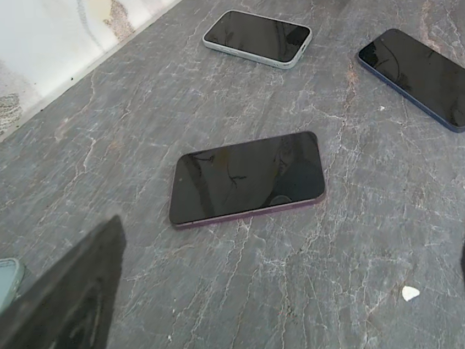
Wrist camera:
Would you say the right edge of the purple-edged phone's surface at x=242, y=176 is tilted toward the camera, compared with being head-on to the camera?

Yes

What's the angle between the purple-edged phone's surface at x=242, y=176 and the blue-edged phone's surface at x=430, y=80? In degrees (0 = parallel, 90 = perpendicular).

3°

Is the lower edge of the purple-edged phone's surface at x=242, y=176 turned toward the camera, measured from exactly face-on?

Yes

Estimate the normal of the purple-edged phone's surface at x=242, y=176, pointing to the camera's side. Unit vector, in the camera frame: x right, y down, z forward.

(-0.23, -0.51, -0.83)

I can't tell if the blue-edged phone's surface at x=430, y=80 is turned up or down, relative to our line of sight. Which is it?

Up

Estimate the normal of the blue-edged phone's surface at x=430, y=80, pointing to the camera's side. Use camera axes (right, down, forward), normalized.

(-0.28, -0.51, -0.81)

